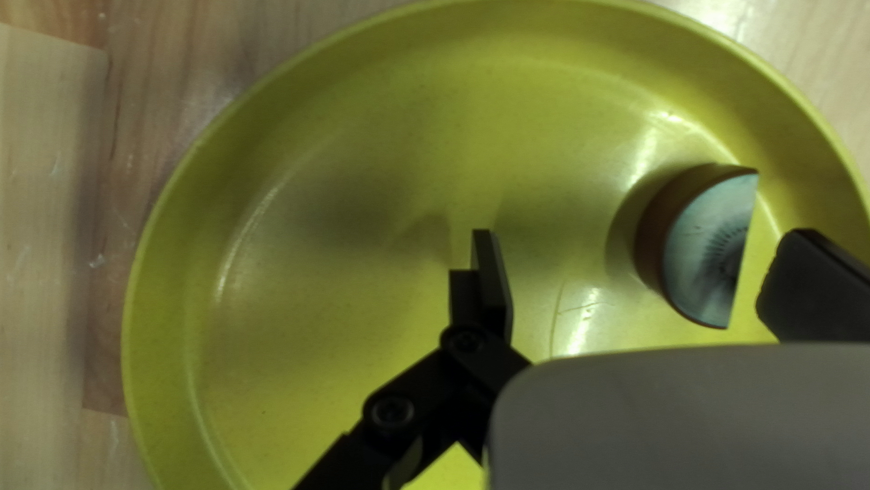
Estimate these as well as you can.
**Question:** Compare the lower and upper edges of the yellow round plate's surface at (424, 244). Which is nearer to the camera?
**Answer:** upper

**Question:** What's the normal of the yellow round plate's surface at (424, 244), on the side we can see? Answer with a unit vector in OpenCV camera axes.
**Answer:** (0.01, 0.29, -0.96)

